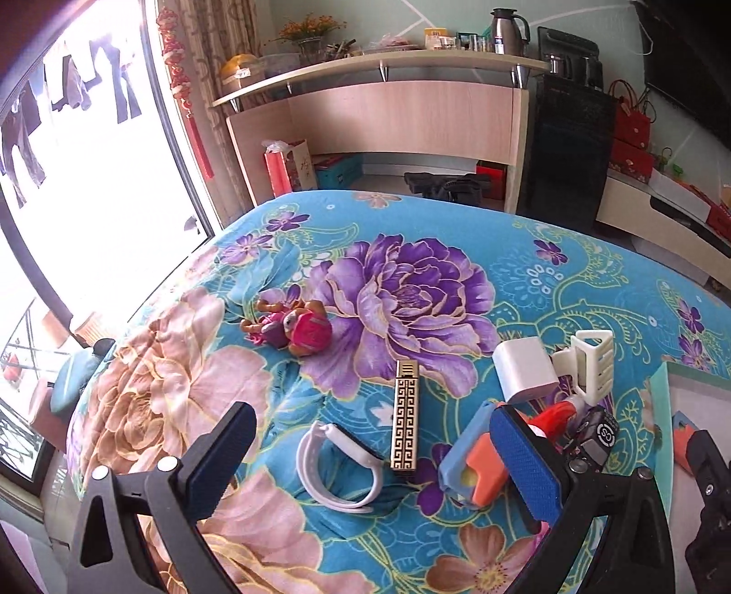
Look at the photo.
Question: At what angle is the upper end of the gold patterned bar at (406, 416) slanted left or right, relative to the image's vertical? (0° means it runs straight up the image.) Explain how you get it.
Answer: Ends: upper (408, 359); lower (402, 473)
Result: 3° right

